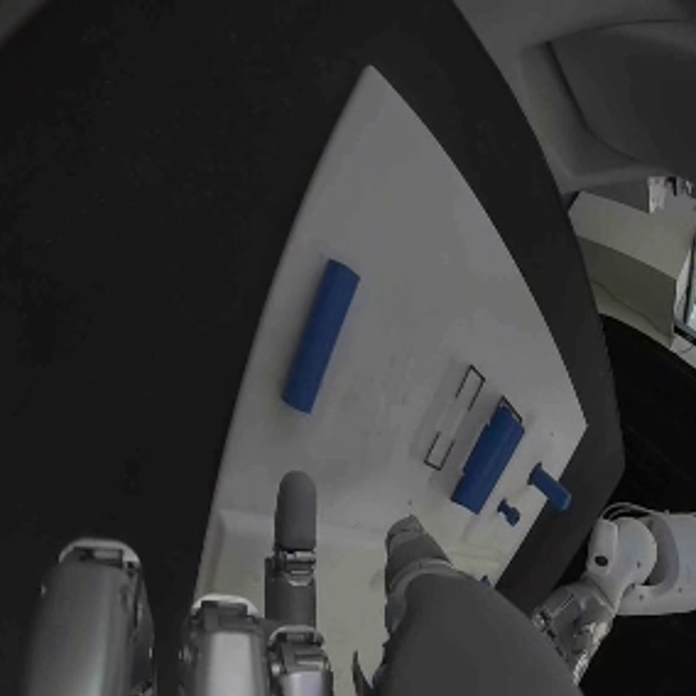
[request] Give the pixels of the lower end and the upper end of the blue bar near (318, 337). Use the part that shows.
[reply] (295, 408) and (345, 266)
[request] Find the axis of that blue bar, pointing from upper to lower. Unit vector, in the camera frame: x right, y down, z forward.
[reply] x=-0.41, y=0.91, z=0.01
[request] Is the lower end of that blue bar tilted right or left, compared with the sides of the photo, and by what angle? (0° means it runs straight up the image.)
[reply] 19° left.
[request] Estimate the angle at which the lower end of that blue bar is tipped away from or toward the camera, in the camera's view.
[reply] 1° away.
